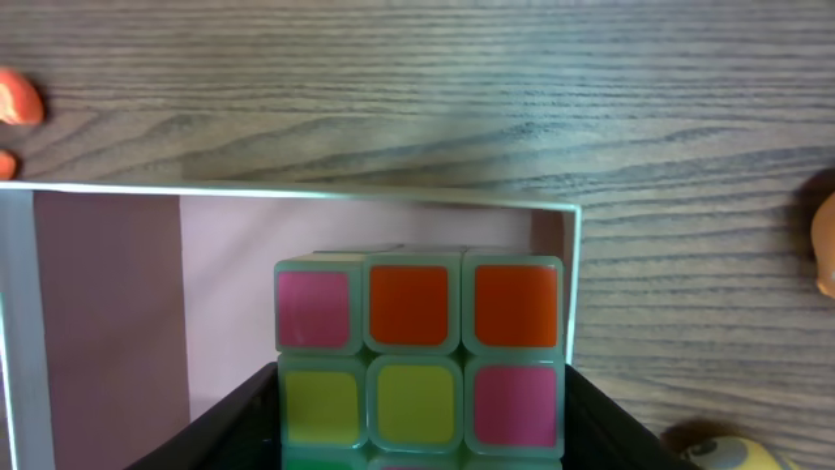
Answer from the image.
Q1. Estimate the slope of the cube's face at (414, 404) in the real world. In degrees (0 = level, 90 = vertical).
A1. 8°.

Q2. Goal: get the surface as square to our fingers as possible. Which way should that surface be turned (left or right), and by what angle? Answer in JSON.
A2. {"turn": "right", "degrees": 6}

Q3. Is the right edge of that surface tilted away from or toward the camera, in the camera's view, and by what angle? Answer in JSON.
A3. {"direction": "toward", "degrees": 7}

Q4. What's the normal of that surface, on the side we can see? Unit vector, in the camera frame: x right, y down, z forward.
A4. [-0.10, -0.01, -1.00]

